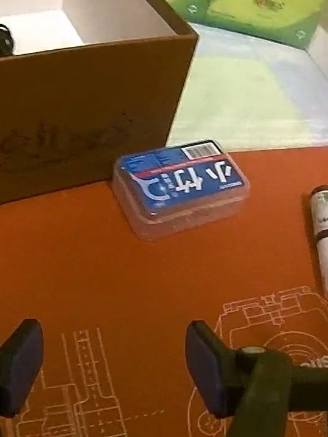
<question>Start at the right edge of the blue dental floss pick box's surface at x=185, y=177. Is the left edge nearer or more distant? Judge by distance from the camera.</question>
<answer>nearer</answer>
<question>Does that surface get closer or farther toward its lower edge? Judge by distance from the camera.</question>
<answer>closer</answer>
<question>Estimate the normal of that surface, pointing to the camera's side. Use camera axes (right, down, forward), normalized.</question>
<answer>(0.20, -0.58, -0.79)</answer>
